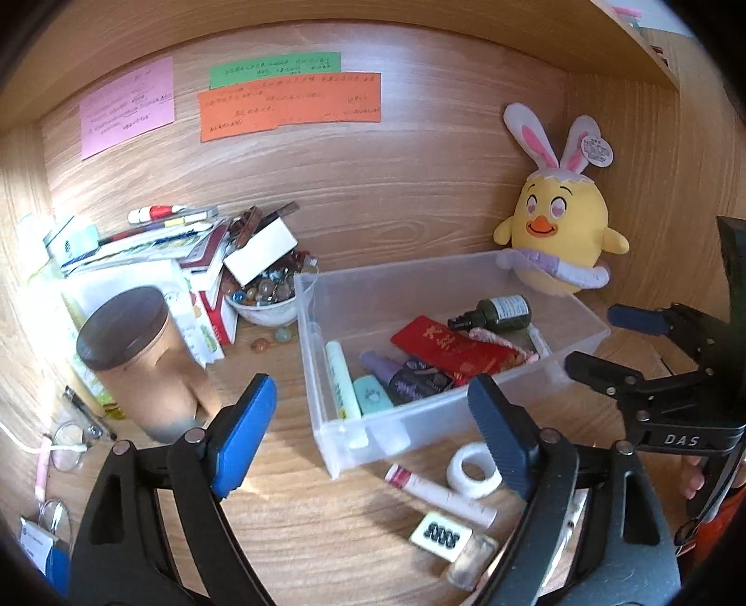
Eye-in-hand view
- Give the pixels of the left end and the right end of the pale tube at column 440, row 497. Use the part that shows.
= column 389, row 470 and column 493, row 520
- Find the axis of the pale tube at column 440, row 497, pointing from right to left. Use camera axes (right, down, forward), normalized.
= (-0.82, -0.34, 0.46)
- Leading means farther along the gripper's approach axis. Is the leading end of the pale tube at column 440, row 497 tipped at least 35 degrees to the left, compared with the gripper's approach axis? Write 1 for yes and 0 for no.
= 1
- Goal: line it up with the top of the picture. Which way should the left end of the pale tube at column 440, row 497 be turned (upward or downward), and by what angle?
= turn it 26 degrees downward
